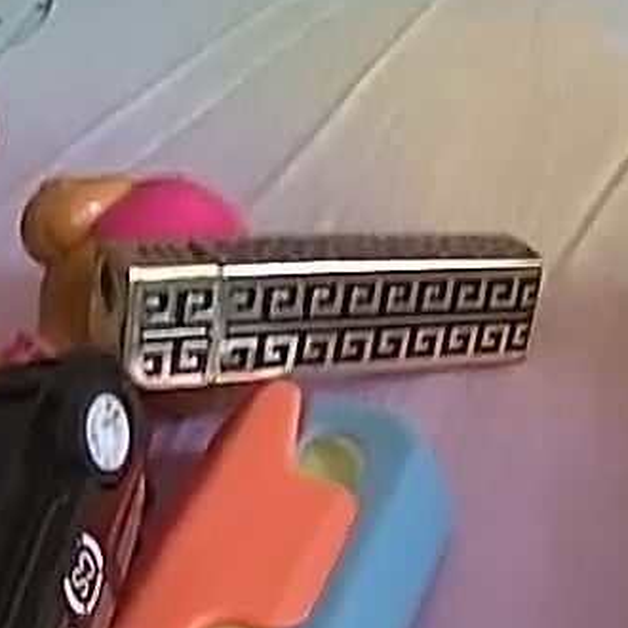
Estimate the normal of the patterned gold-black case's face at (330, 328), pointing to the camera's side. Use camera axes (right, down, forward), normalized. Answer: x=0.47, y=0.36, z=-0.80
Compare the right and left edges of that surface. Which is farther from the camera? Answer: The right edge.
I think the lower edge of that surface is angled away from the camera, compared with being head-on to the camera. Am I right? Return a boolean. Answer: True
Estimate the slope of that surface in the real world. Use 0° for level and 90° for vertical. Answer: 77°.
